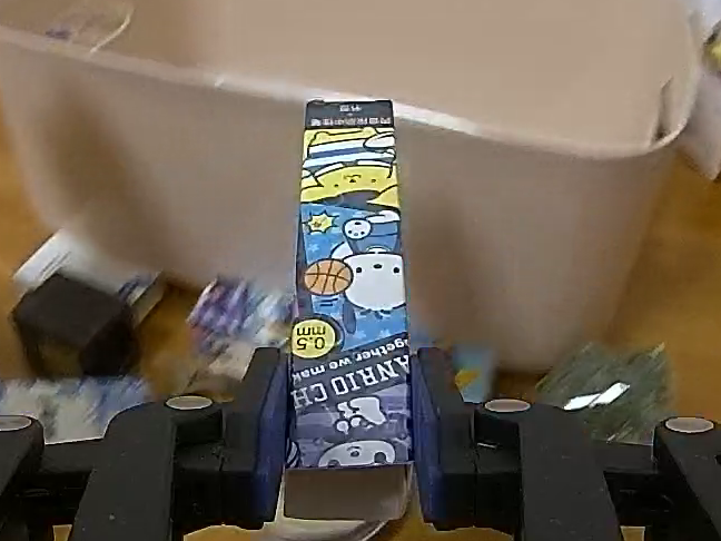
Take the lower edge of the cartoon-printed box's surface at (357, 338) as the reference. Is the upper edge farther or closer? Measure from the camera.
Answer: Farther
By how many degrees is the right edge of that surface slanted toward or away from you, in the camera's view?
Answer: Toward by 1°
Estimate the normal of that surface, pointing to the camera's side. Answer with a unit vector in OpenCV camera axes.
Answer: x=-0.02, y=-0.71, z=-0.70
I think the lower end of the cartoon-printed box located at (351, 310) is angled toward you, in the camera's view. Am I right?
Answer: Yes
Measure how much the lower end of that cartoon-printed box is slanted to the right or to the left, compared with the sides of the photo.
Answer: Right by 1°
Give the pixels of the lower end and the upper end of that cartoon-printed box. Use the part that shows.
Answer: (354, 518) and (350, 101)
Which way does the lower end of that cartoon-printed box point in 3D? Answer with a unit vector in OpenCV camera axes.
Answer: x=0.01, y=0.70, z=-0.71
